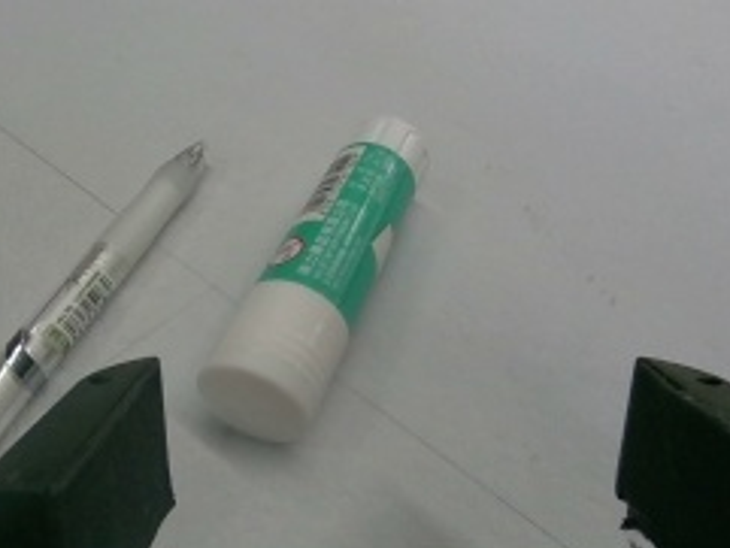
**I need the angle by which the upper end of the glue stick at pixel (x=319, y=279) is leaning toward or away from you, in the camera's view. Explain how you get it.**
Ends: upper (x=403, y=122); lower (x=240, y=430)
Axis, lower to upper (right, down, forward): (0.32, -0.68, 0.66)
Result: 43 degrees away.

